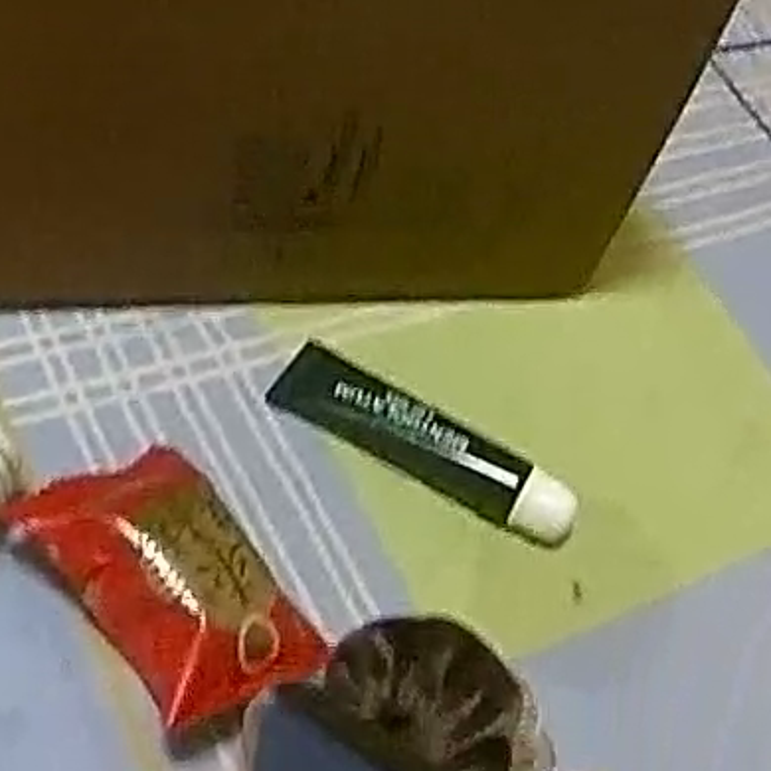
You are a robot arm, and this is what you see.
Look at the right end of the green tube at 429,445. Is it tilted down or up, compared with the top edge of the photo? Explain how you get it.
Ends: right 574,528; left 281,363
Result: down
